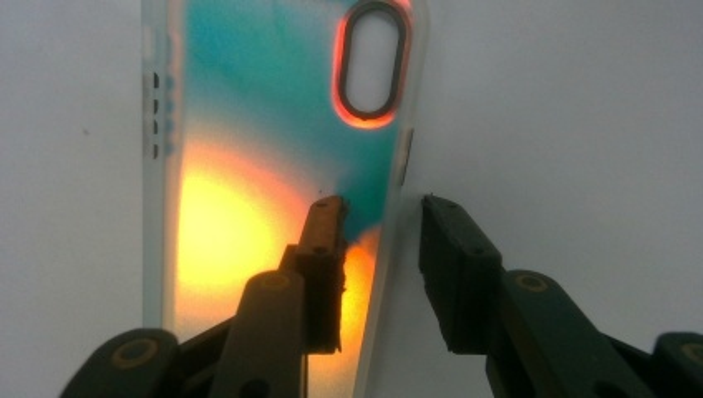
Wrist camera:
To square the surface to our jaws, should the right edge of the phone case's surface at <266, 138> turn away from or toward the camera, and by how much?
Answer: turn it away from the camera by 6 degrees
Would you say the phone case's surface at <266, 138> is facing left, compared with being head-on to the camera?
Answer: yes
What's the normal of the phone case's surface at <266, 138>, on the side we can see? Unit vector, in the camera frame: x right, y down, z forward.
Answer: [-0.10, 0.23, -0.97]
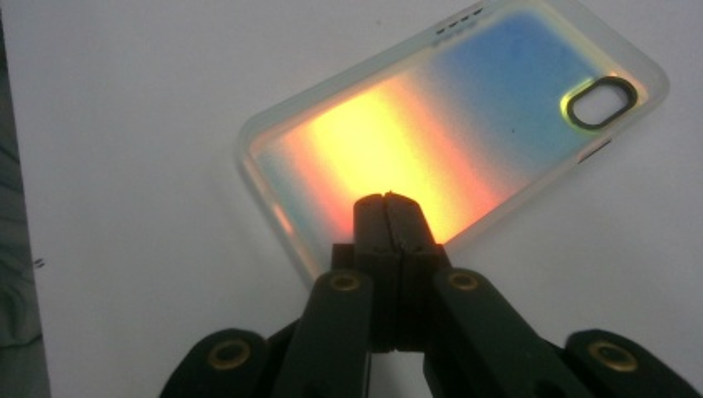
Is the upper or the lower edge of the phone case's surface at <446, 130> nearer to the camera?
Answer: the lower edge
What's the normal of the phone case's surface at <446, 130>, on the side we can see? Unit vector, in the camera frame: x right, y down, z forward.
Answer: [0.03, -0.35, -0.94]
